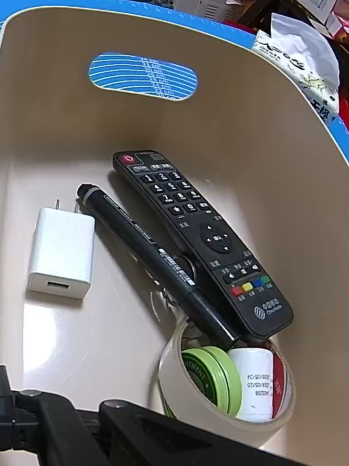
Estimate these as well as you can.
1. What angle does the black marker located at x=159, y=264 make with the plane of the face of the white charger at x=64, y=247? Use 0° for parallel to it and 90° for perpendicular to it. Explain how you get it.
Ends: upper x=81, y=185; lower x=232, y=347
Axis, lower to upper (right, down, forward): x=-0.69, y=-0.65, z=0.32
Other normal: x=0.40, y=-0.53, z=-0.75
Result: 10 degrees.
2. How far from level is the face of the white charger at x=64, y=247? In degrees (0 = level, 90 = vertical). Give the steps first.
Normal (right, down, forward): x=0.40, y=-0.53, z=-0.75
Up: x=0.40, y=-0.54, z=-0.74
Result: 1 degree.
